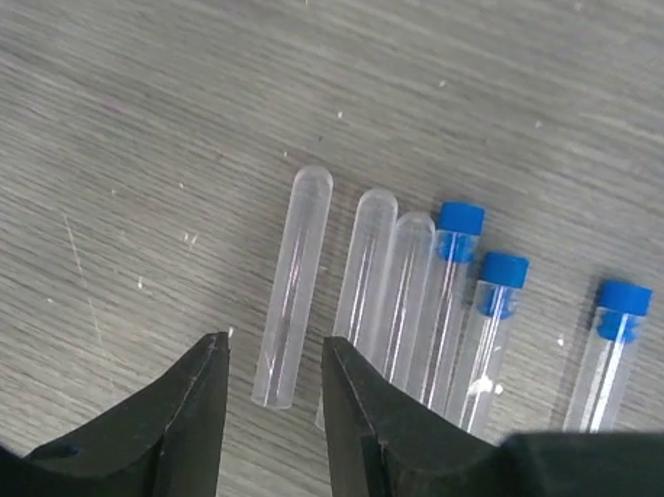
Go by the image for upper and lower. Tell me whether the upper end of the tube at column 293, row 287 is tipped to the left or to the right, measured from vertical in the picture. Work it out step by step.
Ends: upper column 315, row 166; lower column 271, row 408
Result: right
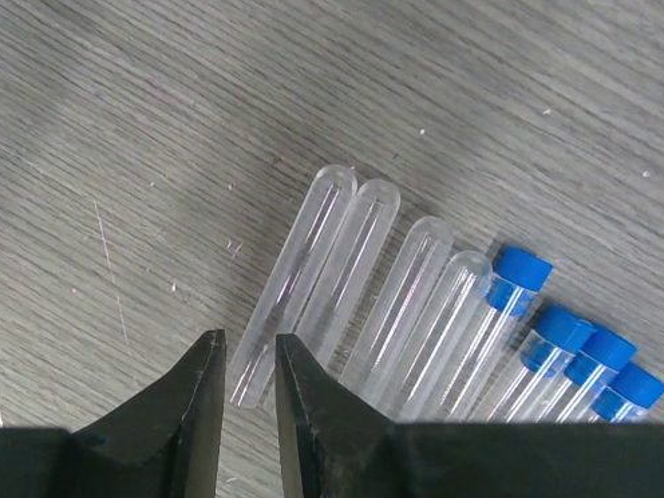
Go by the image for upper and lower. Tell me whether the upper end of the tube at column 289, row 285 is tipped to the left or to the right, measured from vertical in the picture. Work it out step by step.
Ends: upper column 345, row 166; lower column 233, row 403
Result: right
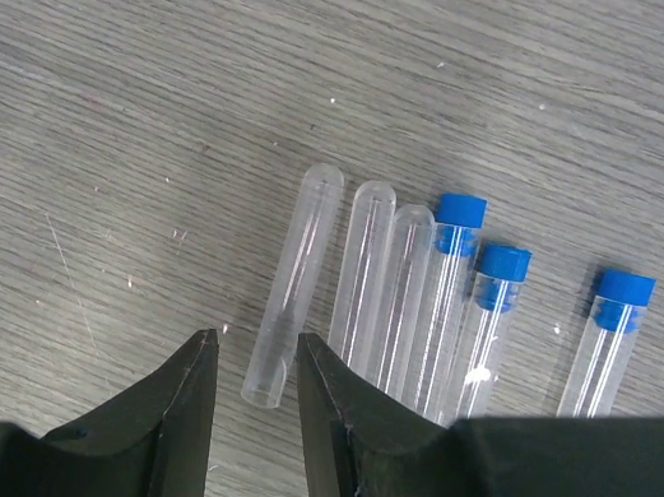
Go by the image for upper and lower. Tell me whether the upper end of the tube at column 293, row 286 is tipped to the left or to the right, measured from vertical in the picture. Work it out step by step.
Ends: upper column 330, row 165; lower column 256, row 405
Result: right
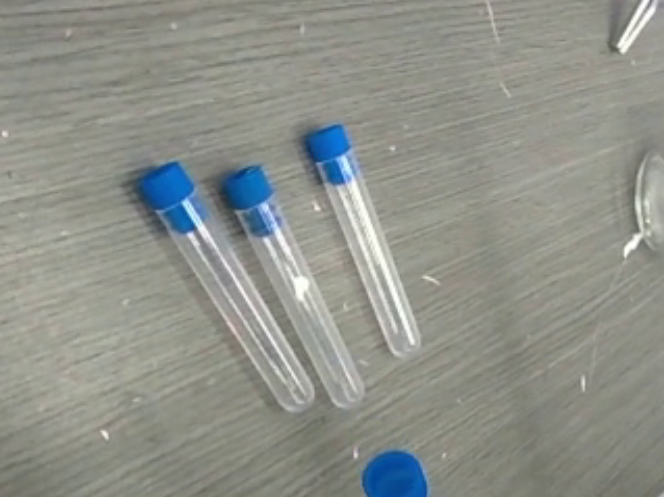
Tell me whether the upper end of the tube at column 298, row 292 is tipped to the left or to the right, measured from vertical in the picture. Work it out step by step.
Ends: upper column 238, row 171; lower column 354, row 405
Result: left
